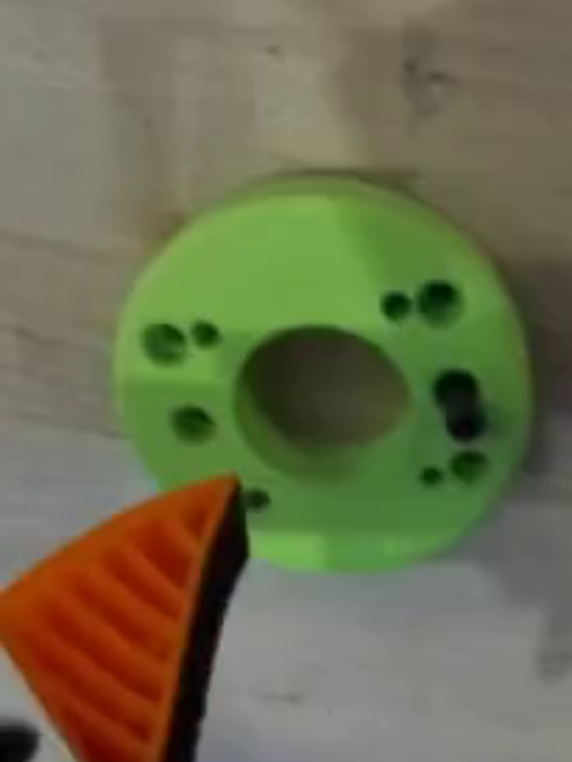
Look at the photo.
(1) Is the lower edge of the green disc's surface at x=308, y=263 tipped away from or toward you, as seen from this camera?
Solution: Away
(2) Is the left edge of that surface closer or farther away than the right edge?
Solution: Farther away
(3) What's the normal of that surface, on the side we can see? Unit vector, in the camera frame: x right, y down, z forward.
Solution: x=-0.16, y=0.40, z=-0.90
